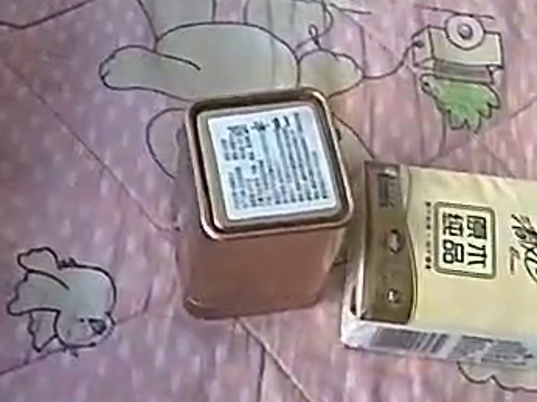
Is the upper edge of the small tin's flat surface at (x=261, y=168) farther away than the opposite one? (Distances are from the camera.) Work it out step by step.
Normal (right, down, forward): [0.16, -0.51, -0.85]
Result: Yes
